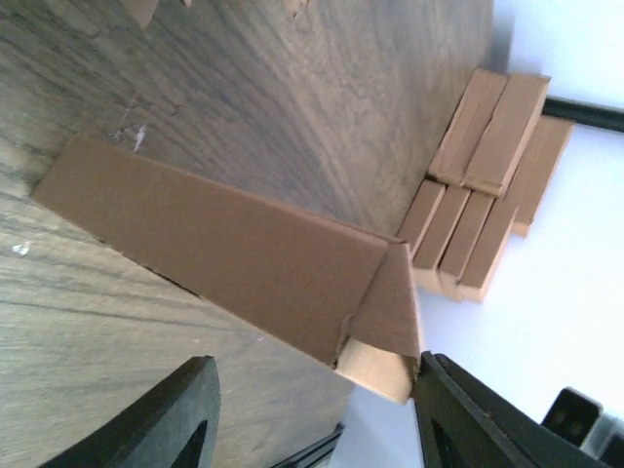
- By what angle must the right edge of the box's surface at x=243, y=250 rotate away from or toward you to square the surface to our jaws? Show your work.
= Normal (right, down, forward): [-0.29, -0.39, -0.87]
Line between the fingertips: [1.00, -0.01, -0.02]
Result: turn it away from me by 16°
